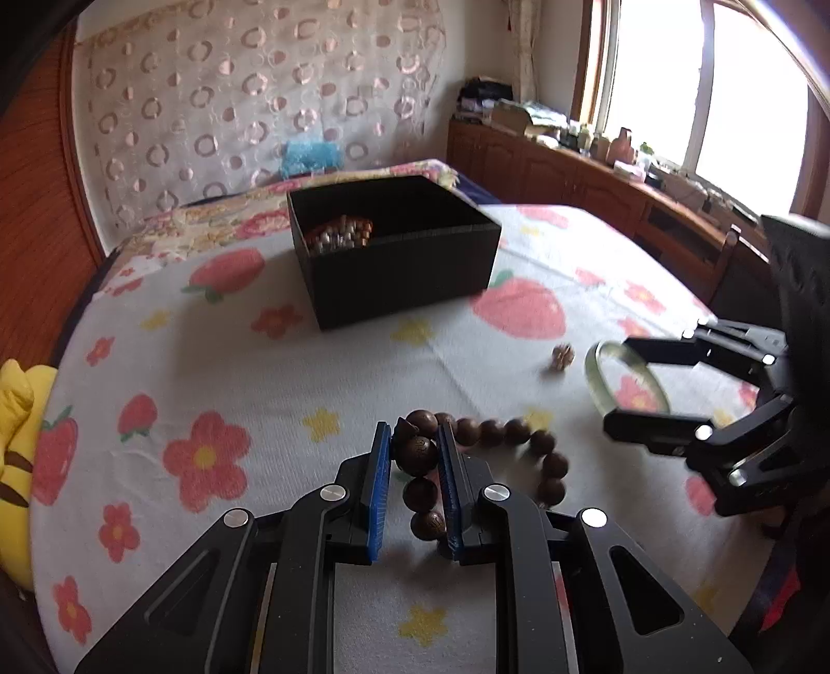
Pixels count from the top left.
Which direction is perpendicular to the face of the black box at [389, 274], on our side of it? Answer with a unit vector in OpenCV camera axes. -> x=0.42, y=0.66, z=-0.62
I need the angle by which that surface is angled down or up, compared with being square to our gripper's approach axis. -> down by 34 degrees
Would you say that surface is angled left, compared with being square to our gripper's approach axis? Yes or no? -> no
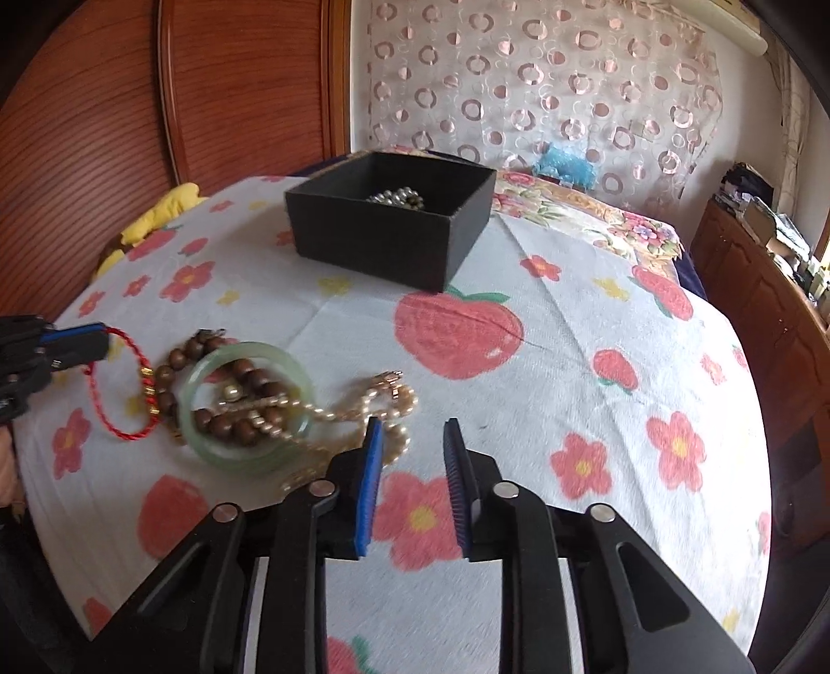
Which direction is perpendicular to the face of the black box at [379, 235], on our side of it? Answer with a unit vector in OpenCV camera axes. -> x=-0.41, y=0.66, z=-0.63
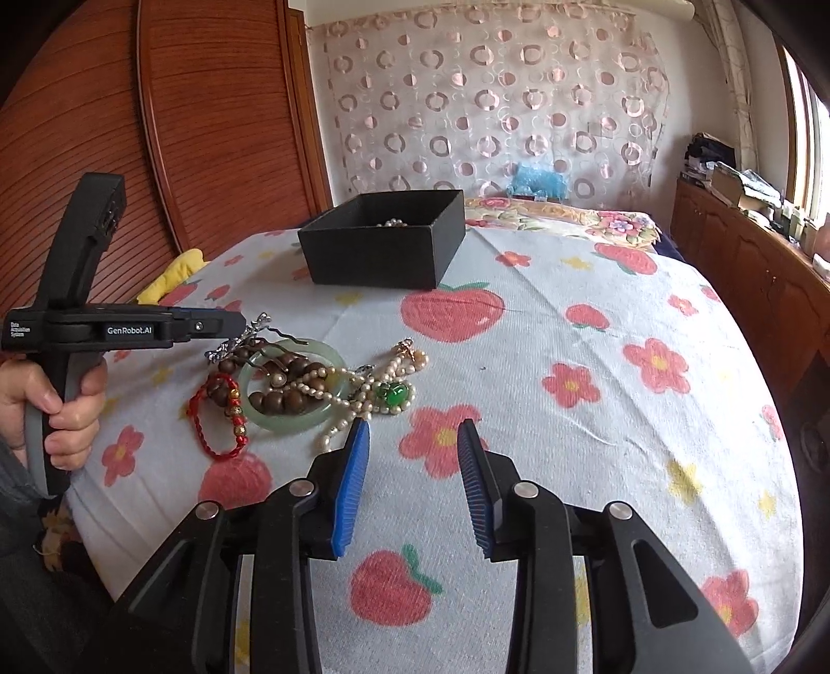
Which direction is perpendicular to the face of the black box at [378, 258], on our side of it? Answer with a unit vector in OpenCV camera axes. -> x=-0.32, y=0.63, z=-0.71
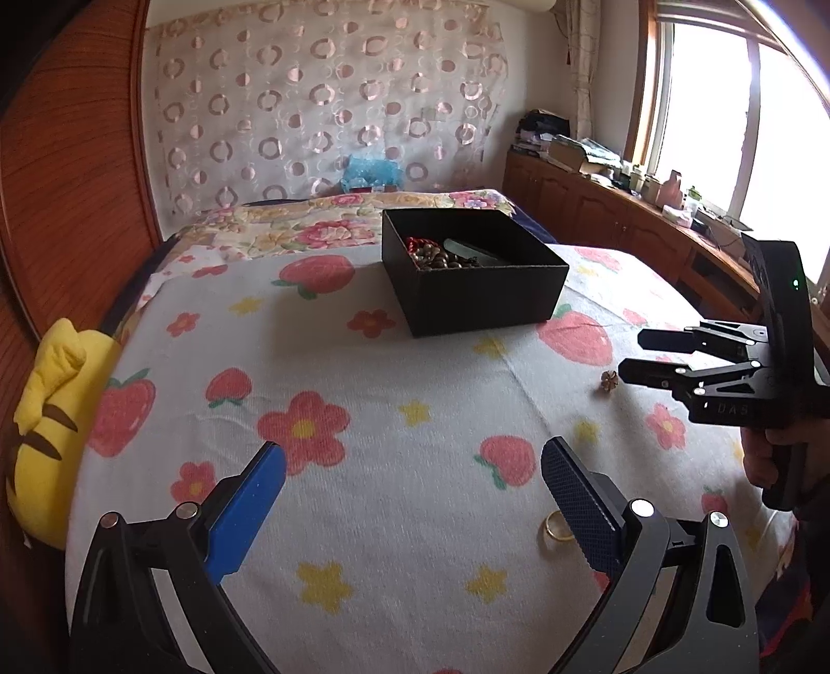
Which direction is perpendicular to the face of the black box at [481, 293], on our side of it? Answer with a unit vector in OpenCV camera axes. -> x=0.26, y=0.65, z=-0.71
